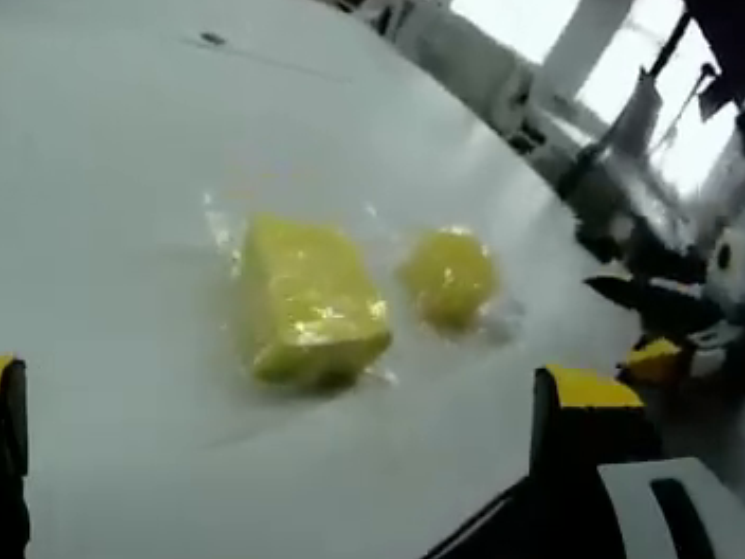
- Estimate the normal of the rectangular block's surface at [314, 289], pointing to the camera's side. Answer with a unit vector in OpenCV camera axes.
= [0.56, -0.61, -0.56]
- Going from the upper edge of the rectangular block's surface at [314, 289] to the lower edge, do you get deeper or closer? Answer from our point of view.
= Closer.
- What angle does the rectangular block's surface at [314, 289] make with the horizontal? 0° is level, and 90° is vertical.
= 2°.
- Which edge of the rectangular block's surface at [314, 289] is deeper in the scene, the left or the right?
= Right.
